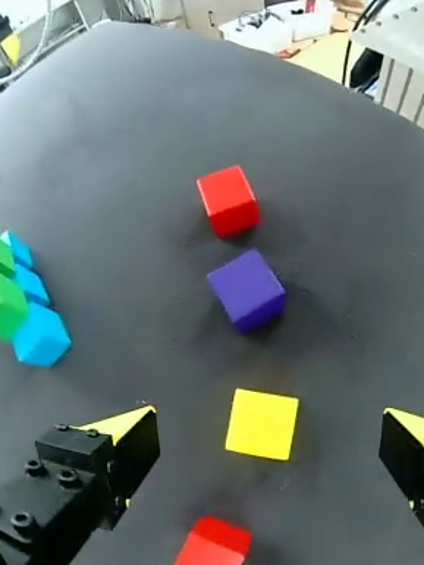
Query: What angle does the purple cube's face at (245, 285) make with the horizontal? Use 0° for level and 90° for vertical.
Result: 1 deg.
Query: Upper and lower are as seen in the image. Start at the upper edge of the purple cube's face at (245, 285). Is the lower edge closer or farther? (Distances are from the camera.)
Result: Closer.
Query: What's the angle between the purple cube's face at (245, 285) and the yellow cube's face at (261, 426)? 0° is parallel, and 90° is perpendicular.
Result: 0 deg.
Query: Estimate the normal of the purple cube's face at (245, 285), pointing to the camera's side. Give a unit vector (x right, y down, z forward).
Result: [-0.22, -0.38, -0.90]
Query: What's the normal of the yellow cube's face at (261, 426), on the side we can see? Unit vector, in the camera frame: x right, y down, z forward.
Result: [-0.23, -0.38, -0.90]
